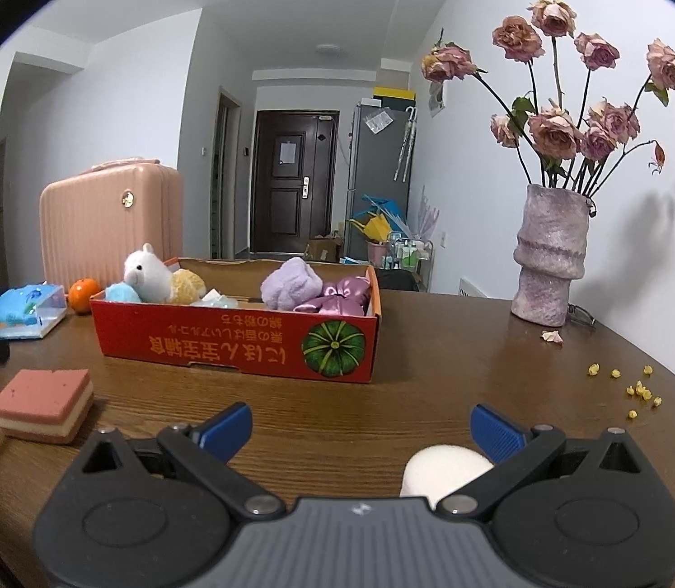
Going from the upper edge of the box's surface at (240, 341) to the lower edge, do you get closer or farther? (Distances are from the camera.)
farther
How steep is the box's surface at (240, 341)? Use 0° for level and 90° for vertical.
87 deg
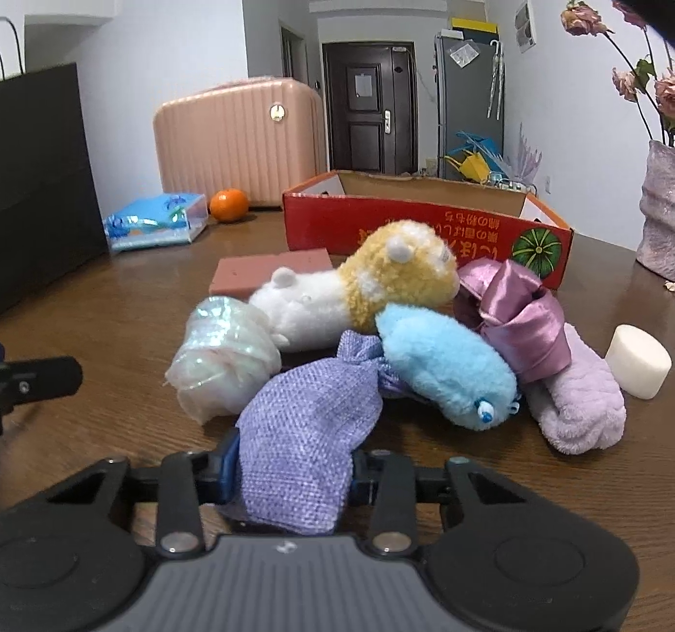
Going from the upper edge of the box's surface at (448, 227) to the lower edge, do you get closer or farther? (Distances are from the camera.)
farther
